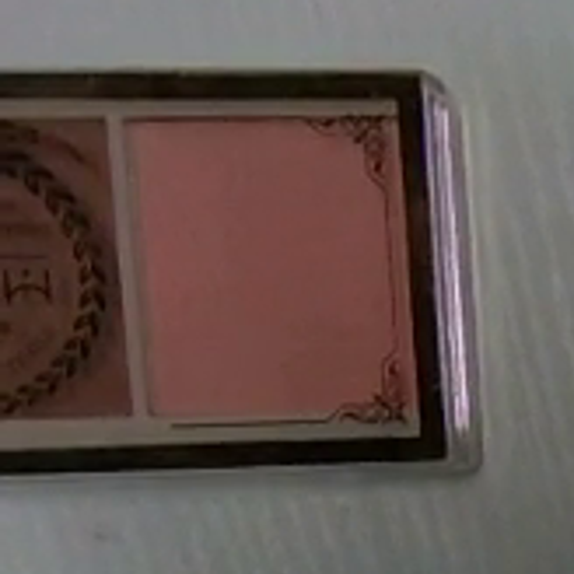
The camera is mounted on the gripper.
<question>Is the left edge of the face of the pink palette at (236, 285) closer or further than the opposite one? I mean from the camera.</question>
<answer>Further</answer>
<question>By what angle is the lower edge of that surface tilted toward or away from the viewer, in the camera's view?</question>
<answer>7° toward the viewer</answer>
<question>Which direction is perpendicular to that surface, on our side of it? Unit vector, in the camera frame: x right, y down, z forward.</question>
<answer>x=-0.38, y=-0.12, z=-0.92</answer>
